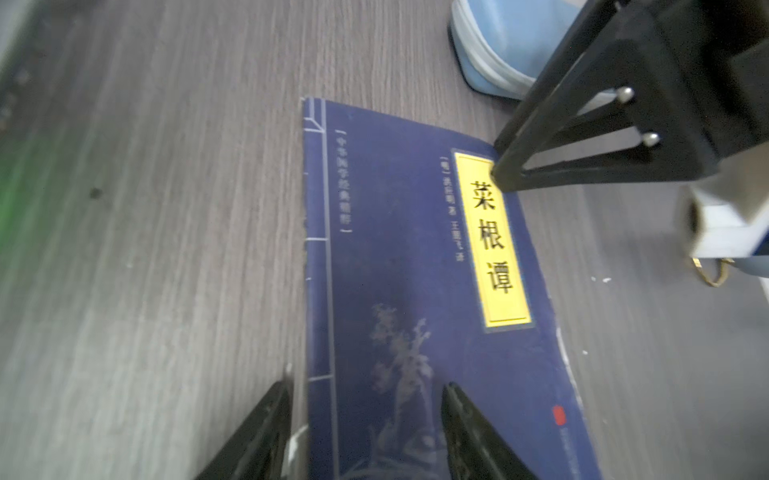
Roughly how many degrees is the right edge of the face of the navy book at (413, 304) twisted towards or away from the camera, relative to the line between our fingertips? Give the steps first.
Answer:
Normal (right, down, forward): [0.43, -0.28, -0.86]
Line between the fingertips: [1.00, 0.00, 0.07]
Result: 22° away
